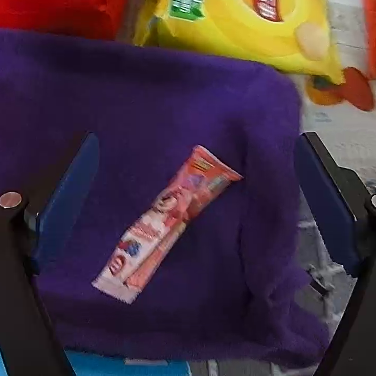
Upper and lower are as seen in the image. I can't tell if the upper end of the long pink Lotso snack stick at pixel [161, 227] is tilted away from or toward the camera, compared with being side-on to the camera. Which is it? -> Away from the camera.
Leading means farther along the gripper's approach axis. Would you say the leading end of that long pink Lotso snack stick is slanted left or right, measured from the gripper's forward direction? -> Right.
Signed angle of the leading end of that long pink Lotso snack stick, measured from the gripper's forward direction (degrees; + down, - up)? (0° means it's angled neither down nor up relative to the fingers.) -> -16
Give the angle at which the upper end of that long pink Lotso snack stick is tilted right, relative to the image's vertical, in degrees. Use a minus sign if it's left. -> 39
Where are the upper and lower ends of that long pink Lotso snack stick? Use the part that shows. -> [216, 156] and [104, 294]
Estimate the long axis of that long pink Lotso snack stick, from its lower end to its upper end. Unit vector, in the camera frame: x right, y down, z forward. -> x=0.53, y=-0.70, z=0.48
